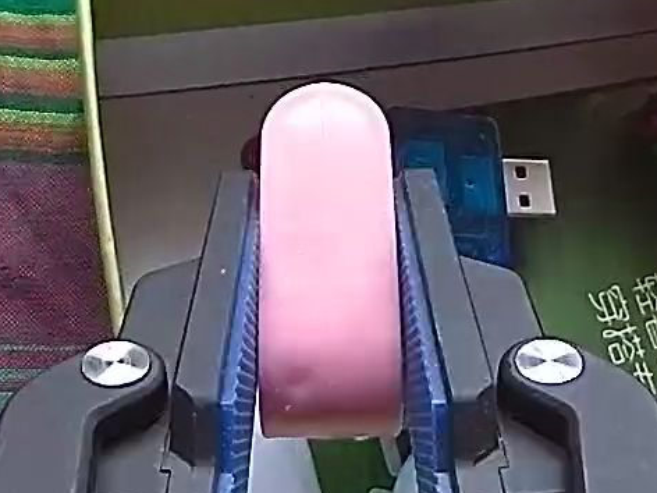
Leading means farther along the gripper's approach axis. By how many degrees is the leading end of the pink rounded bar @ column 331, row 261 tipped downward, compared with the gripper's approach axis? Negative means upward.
-37
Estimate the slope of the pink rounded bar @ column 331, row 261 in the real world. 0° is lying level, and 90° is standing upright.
1 degree
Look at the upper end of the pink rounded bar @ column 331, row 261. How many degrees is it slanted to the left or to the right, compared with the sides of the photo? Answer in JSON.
{"direction": "left", "degrees": 1}
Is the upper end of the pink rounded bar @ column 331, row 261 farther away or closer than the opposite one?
farther away
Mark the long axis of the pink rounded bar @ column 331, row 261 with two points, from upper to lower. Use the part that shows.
column 327, row 83 and column 335, row 438
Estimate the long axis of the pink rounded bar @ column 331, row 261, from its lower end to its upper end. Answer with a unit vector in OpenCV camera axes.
[-0.02, -0.94, 0.33]
